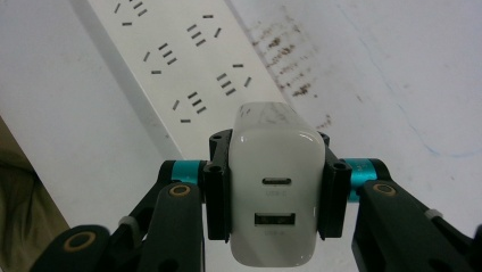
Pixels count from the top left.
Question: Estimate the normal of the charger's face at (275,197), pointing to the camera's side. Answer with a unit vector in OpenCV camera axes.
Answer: (-0.01, 0.25, -0.97)

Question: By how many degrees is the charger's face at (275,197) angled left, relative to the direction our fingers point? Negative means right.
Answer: 1

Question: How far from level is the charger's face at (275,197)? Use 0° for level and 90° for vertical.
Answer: 12°

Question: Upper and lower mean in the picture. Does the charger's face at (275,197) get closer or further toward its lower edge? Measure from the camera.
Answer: Further

